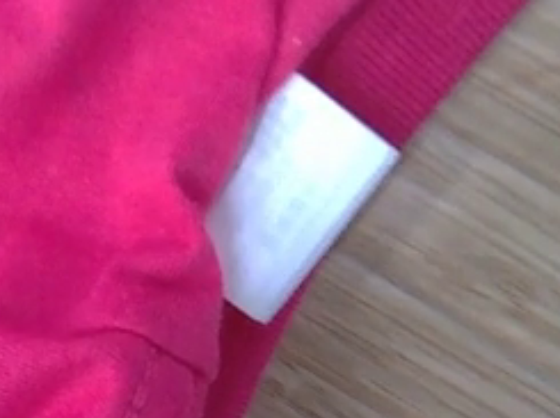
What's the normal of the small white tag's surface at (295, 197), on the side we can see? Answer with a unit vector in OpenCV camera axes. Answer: [-0.04, 0.04, -1.00]
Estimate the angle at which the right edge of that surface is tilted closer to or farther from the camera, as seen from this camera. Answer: closer by 1 degree
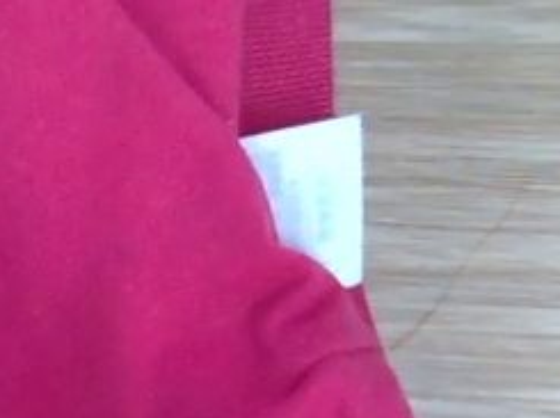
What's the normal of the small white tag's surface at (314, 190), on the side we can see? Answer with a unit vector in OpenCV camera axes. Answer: [0.31, -0.09, -0.95]
